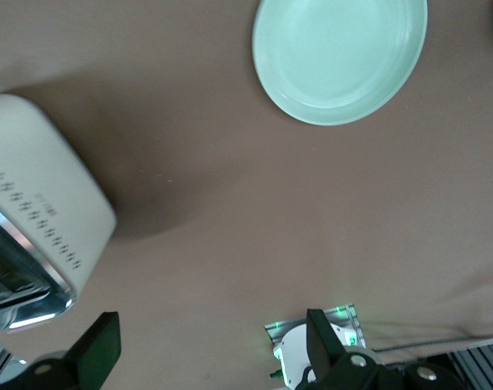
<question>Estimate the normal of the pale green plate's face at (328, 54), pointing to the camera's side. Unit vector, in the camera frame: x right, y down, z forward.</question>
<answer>(0.04, 0.50, -0.87)</answer>
